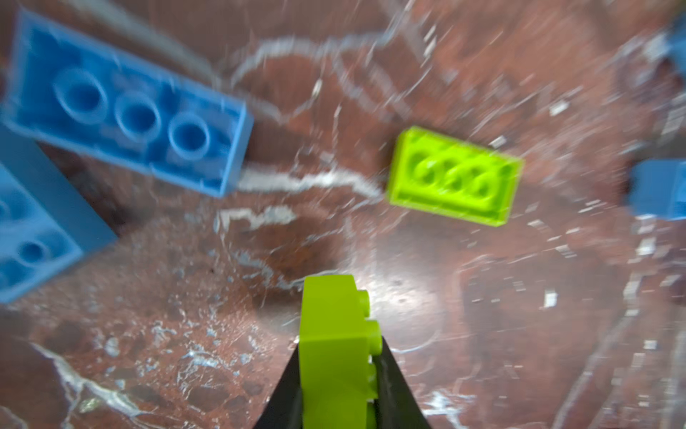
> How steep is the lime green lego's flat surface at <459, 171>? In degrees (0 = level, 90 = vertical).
7°
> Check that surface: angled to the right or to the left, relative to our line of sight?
right
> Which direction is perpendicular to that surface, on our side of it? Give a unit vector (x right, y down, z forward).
(0.18, 0.30, -0.94)
